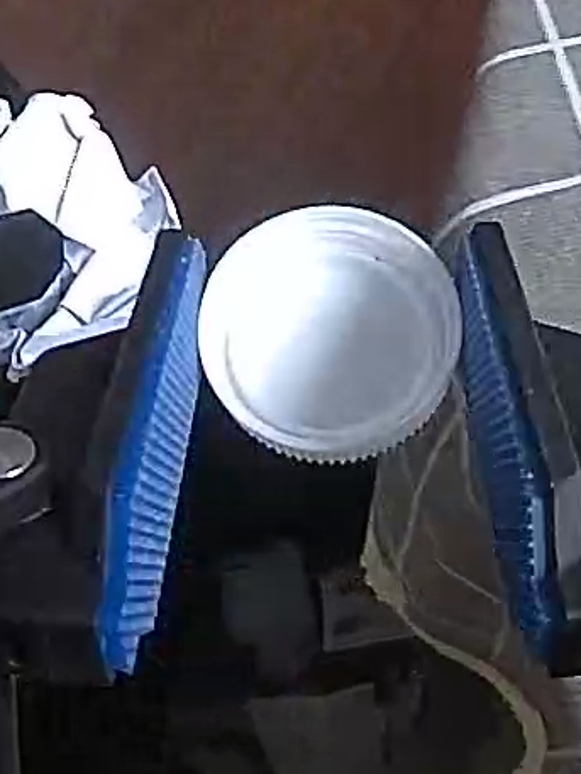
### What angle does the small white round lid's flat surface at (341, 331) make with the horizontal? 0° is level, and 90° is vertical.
20 deg.

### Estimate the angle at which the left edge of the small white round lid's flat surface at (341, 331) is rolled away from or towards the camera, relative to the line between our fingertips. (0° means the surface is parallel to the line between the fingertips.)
1 deg towards.

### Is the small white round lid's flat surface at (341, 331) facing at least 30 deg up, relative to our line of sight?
Nope.

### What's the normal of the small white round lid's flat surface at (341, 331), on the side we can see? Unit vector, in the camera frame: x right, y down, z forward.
x=-0.01, y=-0.18, z=-0.98

